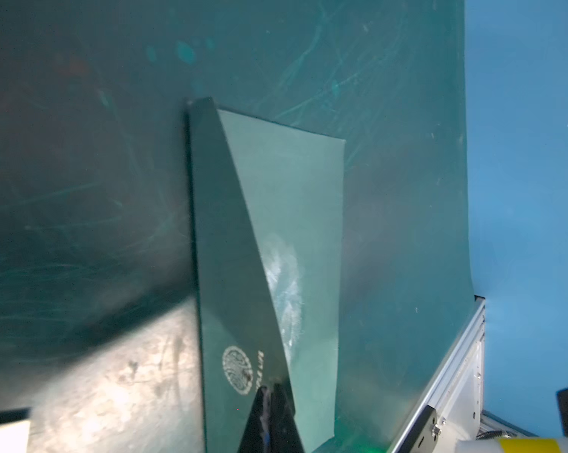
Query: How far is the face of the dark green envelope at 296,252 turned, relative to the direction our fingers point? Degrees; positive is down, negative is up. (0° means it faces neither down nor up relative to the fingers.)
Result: -17
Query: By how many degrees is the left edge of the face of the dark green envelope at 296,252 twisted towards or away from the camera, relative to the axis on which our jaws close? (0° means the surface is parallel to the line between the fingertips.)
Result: Towards by 37 degrees.
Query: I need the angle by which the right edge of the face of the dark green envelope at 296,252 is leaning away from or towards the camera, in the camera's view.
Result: Away by 43 degrees.
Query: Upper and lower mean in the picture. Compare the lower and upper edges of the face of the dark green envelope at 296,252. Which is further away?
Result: Lower.
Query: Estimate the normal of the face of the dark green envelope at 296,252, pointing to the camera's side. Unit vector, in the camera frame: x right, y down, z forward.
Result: x=0.64, y=0.09, z=-0.76
